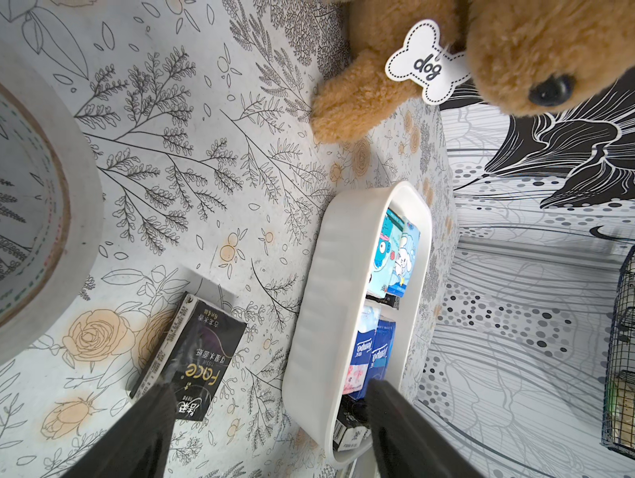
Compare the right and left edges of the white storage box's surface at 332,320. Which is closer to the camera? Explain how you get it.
Normal (right, down, forward): (-0.66, -0.26, -0.71)
Result: The right edge
